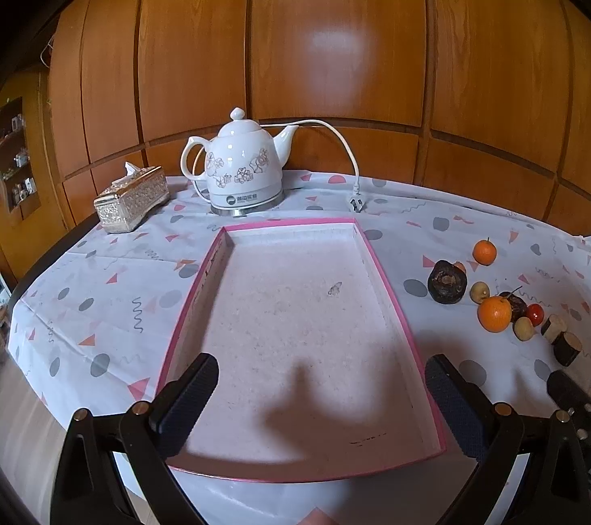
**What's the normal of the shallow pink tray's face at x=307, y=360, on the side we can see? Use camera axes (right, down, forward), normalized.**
x=-0.06, y=-0.81, z=-0.58

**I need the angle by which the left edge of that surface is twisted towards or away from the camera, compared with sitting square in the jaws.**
1 degree away.

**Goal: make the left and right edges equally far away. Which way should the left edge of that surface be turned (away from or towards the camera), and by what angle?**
Turn it 3 degrees towards the camera.

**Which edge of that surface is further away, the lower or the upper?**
Upper.

